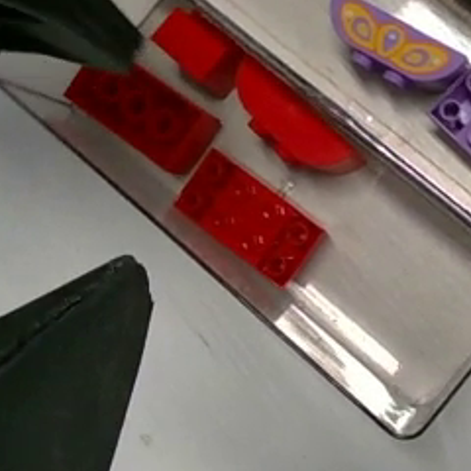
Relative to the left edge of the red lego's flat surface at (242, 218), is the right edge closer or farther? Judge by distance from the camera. Closer.
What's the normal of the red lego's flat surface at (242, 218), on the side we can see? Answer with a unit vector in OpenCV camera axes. [-0.34, -0.11, -0.93]
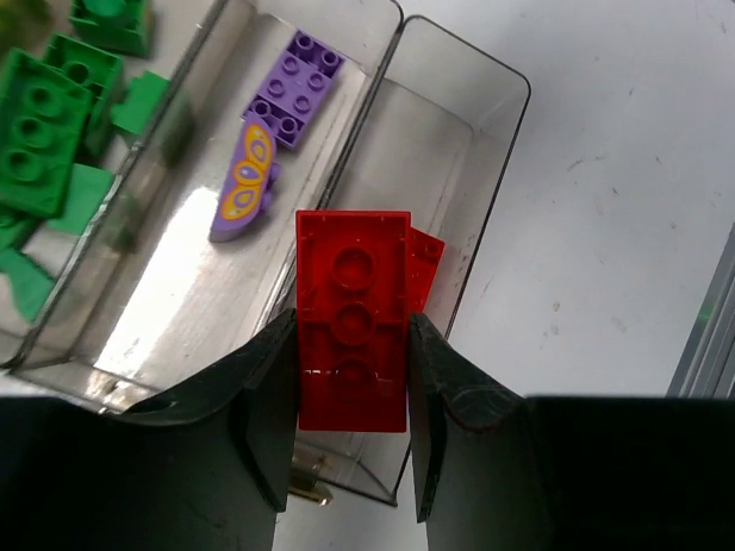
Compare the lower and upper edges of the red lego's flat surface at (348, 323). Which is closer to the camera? The upper edge.
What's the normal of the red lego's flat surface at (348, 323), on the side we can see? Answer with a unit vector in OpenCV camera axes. [0.01, 0.09, -1.00]
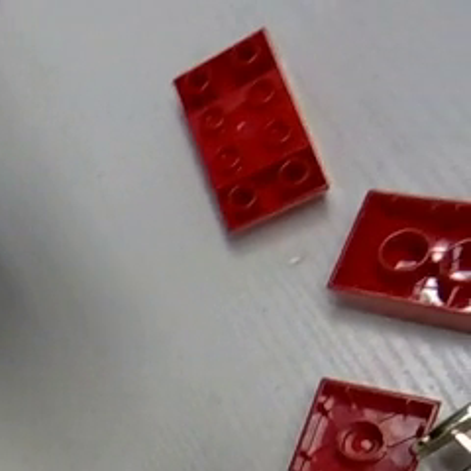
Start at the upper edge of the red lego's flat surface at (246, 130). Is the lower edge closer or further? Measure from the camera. Closer.
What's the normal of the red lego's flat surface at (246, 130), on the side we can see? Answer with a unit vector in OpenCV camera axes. [-0.21, -0.32, -0.92]
